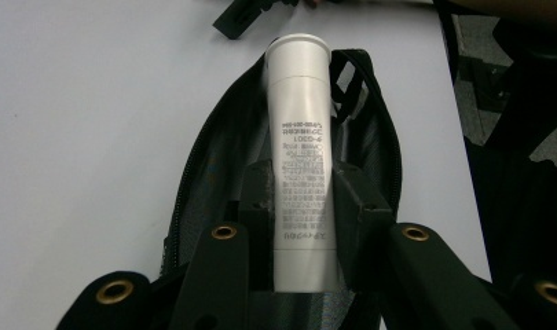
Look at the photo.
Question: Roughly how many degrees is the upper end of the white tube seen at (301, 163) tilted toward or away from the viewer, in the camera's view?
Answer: away from the viewer by 22 degrees

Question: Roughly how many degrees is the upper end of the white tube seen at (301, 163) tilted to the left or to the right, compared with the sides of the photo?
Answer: to the left by 1 degree

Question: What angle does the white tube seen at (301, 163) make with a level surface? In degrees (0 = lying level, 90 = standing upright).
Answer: 15 degrees

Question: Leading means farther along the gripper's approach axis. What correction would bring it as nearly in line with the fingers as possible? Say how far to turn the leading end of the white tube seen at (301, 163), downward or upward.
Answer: turn it downward by 55 degrees

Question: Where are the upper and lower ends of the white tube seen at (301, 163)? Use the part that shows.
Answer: (299, 33) and (304, 292)

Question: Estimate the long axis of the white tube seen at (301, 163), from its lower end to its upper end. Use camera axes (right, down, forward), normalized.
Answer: [0.01, -0.95, 0.31]

